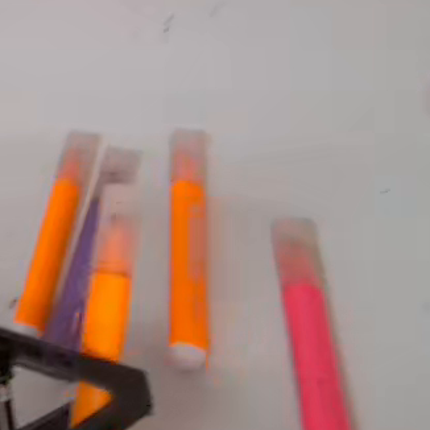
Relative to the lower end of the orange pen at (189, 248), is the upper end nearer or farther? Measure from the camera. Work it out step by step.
Ends: upper (189, 131); lower (189, 368)
Axis, lower to upper (right, down, forward): x=0.00, y=-0.74, z=0.68
Result: farther
